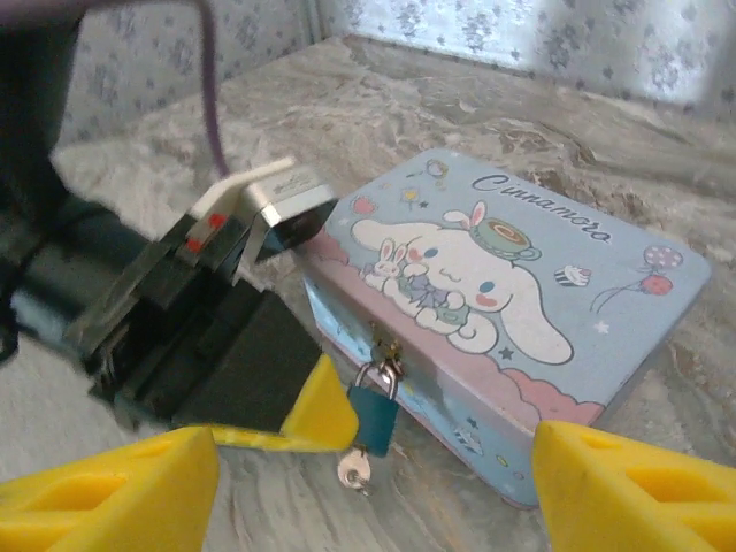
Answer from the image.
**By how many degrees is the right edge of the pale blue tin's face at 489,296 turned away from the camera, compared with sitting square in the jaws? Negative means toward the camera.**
-6

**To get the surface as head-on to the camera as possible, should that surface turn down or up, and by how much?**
turn it down by 42 degrees

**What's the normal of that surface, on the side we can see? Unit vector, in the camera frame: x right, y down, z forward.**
(-0.12, -0.71, -0.70)

